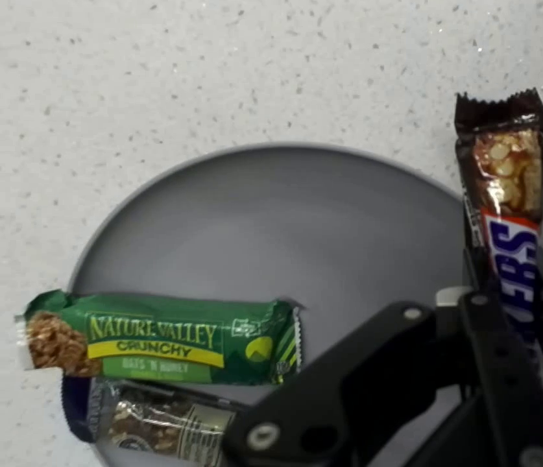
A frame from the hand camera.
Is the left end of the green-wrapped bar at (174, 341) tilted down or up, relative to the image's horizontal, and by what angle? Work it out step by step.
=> Ends: left (12, 331); right (302, 349)
Result: 4 degrees up
